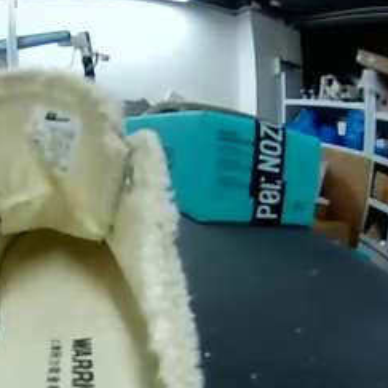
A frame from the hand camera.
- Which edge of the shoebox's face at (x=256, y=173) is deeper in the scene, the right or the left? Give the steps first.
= Normal (right, down, forward): (0.46, 0.20, -0.86)
Result: right
